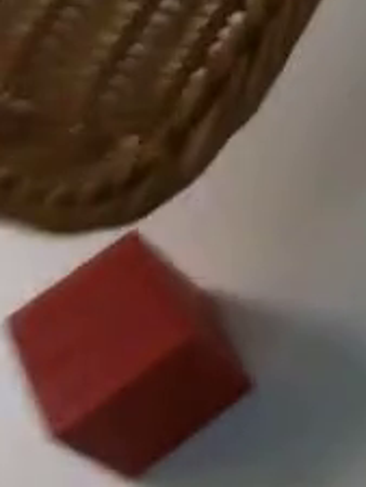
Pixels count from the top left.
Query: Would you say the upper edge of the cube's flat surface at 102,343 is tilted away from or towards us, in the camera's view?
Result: away from us
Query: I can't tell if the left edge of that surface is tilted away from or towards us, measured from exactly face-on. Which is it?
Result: away from us
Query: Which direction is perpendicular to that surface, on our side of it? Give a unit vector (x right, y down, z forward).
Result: x=-0.44, y=-0.42, z=-0.79
